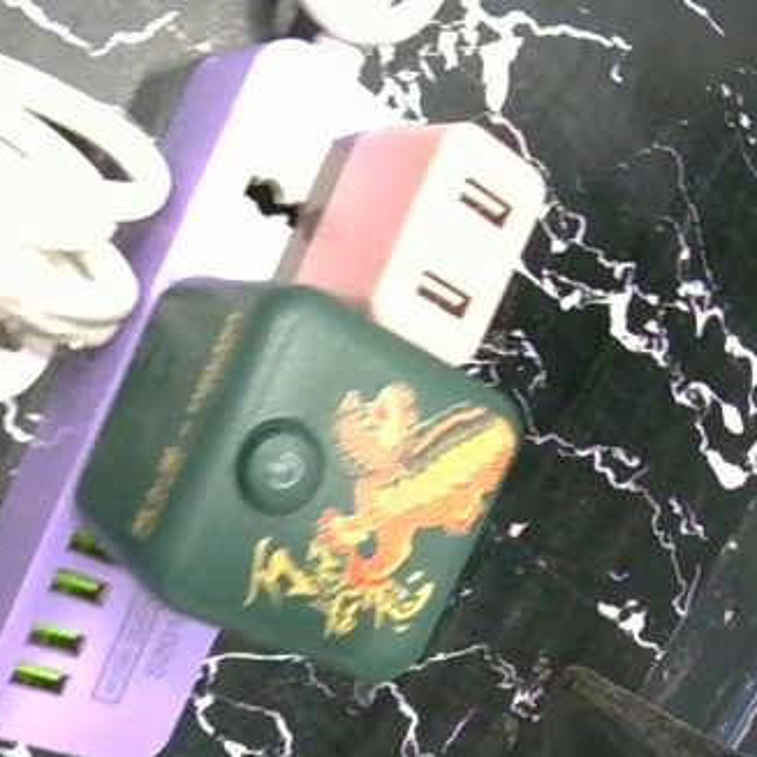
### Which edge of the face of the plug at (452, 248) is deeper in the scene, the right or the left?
right

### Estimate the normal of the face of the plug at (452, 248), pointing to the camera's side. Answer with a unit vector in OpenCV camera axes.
(0.51, 0.10, -0.85)

